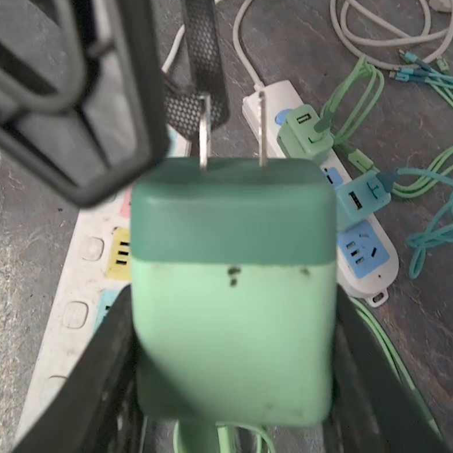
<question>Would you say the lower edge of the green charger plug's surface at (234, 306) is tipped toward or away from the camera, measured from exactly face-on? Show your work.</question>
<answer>Normal (right, down, forward): x=-0.07, y=0.34, z=-0.94
Result: away</answer>
